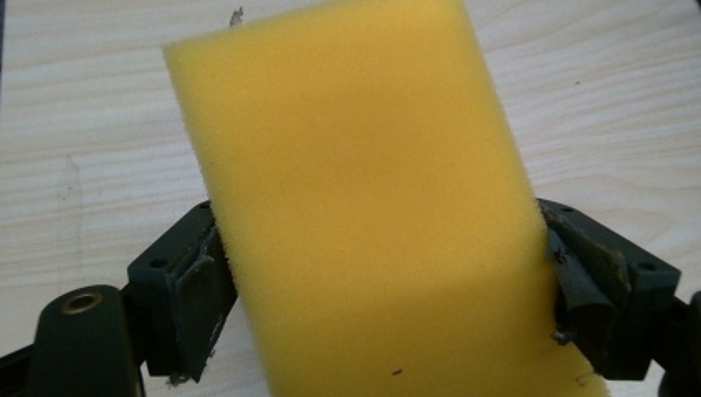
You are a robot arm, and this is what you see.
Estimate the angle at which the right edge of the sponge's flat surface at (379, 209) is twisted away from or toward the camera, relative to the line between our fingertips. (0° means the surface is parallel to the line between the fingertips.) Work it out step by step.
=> Normal (right, down, forward): x=0.07, y=-0.09, z=-0.99
Line between the fingertips: x=1.00, y=0.00, z=0.00
Result: 4 deg away
